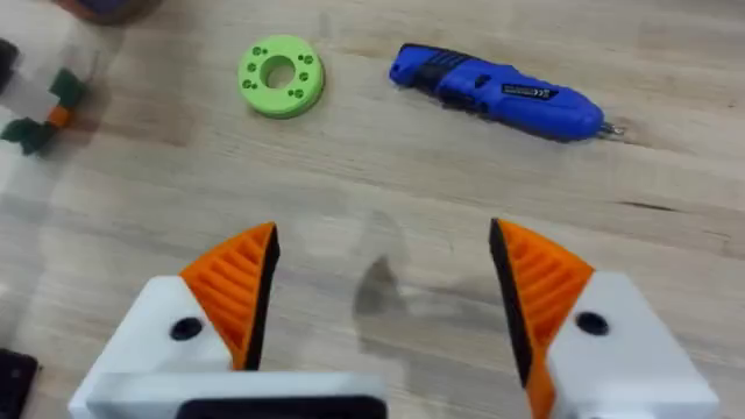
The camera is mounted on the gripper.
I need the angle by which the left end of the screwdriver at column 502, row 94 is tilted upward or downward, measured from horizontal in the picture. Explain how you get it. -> Ends: left column 394, row 56; right column 621, row 136
Result: 19° upward.
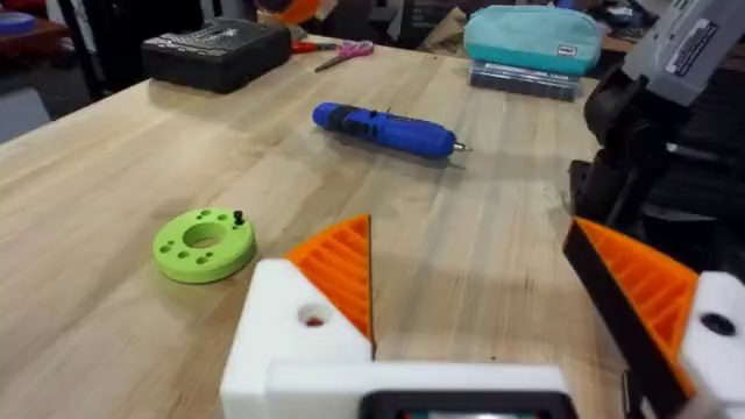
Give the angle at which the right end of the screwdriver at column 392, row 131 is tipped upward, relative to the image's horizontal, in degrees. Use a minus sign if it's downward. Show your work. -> Ends: right column 472, row 150; left column 313, row 112
Result: -14
